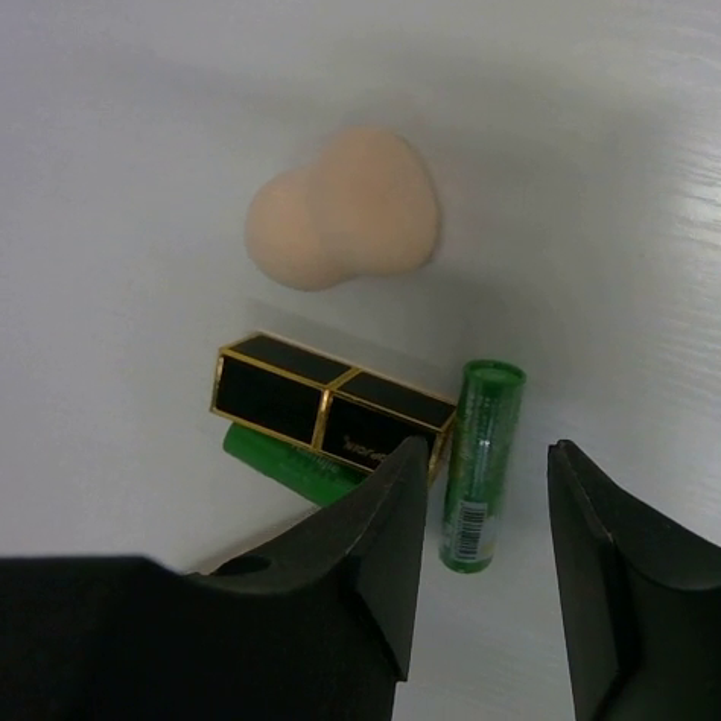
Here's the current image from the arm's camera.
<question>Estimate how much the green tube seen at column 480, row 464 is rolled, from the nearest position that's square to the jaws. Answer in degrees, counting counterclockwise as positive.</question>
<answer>-11</answer>
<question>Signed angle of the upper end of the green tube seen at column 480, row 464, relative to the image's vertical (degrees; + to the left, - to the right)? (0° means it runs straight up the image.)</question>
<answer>-9</answer>
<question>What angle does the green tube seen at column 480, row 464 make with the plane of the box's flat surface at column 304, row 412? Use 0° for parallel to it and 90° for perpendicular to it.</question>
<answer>1°.</answer>
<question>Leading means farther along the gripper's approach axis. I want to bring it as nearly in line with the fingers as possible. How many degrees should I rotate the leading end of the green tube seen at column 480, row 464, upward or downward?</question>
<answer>Turn it 57° down.</answer>
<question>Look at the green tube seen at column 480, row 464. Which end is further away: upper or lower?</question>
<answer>Lower.</answer>
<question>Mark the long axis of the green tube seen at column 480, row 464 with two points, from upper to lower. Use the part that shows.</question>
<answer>column 497, row 361 and column 463, row 572</answer>
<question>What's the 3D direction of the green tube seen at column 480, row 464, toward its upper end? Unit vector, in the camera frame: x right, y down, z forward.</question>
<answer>(0.09, -0.95, -0.29)</answer>
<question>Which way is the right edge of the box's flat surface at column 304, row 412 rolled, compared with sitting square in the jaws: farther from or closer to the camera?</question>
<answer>Closer.</answer>
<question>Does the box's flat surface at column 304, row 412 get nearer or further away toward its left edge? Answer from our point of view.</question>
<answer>Further away.</answer>
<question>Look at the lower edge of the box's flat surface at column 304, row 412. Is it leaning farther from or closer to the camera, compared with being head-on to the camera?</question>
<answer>Farther.</answer>
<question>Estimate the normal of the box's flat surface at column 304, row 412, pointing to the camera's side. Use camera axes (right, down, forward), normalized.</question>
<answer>(-0.41, 0.25, -0.88)</answer>
